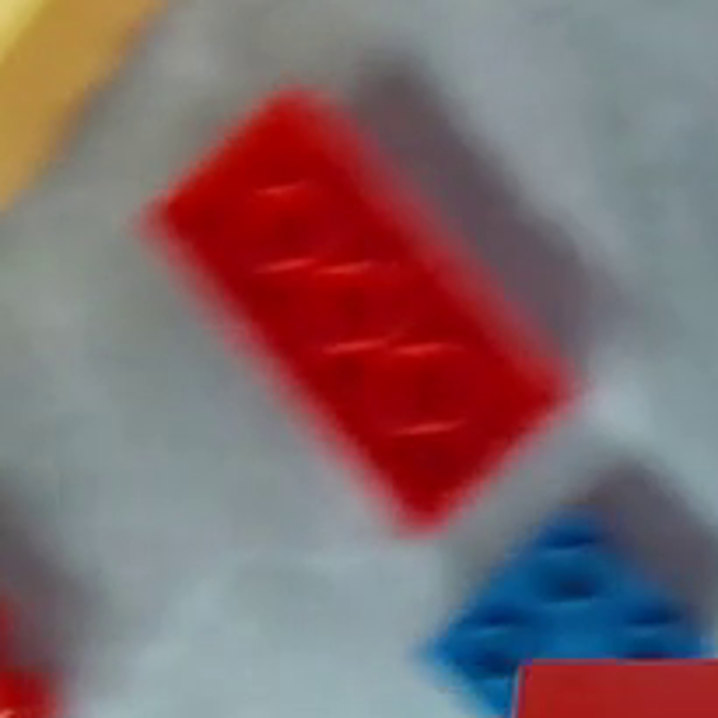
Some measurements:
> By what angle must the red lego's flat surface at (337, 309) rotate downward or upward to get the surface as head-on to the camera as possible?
turn it downward by 6 deg
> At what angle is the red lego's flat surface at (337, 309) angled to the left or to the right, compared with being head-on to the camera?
to the left by 11 deg
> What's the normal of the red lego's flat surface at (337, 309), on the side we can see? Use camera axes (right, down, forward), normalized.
(-0.18, -0.07, -0.98)
